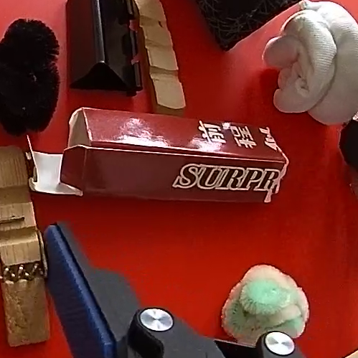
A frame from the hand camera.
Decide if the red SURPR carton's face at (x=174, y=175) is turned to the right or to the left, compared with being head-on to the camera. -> right
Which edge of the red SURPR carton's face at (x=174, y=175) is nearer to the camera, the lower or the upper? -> upper
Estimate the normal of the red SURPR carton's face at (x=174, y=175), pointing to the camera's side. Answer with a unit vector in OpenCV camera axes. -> (0.46, 0.37, -0.81)
